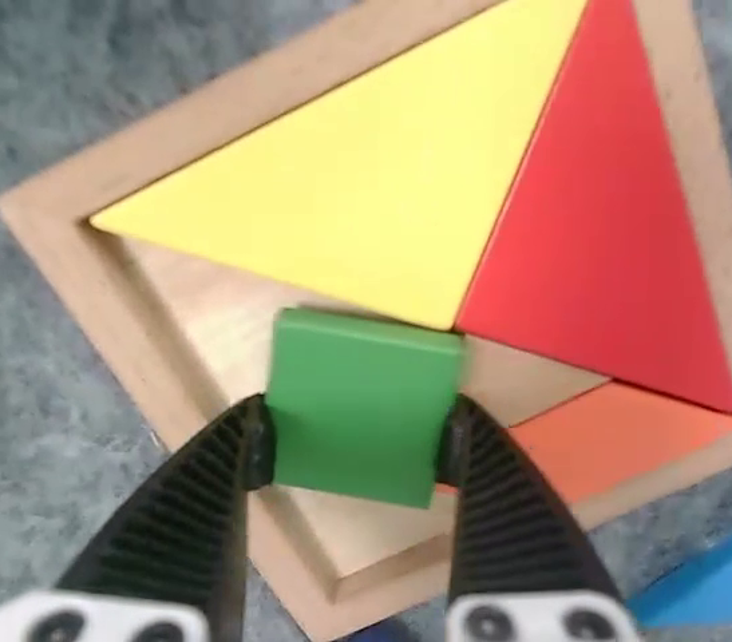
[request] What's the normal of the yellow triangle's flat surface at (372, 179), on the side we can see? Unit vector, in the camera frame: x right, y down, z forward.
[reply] (0.10, 0.35, -0.93)
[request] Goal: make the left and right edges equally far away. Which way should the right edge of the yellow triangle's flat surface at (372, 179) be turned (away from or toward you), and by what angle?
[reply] turn it 7 degrees toward me
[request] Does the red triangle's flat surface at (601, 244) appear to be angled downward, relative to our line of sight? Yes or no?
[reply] yes
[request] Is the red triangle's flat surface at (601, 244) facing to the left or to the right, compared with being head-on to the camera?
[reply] right
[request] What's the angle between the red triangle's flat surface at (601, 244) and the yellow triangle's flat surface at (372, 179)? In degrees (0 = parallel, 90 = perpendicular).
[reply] 2 degrees
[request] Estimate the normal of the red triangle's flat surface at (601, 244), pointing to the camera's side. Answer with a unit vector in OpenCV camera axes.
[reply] (0.13, 0.36, -0.93)
